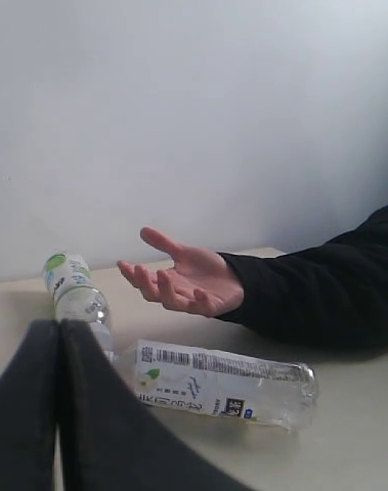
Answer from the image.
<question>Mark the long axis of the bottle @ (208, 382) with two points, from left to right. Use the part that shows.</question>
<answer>(112, 363) and (317, 404)</answer>
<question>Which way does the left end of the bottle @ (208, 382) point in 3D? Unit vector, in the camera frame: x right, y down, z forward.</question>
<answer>x=-0.98, y=-0.16, z=-0.14</answer>
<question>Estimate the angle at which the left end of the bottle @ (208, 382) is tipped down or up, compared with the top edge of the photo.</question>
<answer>Up by 11 deg.</answer>
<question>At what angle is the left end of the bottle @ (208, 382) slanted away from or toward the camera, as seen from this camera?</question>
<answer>Toward the camera by 12 deg.</answer>
